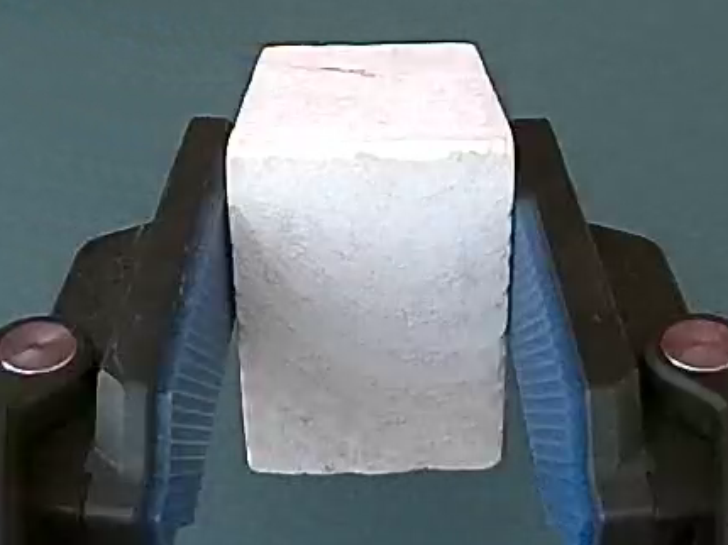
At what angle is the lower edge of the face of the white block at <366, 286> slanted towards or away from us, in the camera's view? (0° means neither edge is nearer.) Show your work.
Normal (right, down, forward): (-0.05, 0.42, -0.91)
Result: Away by 26 deg
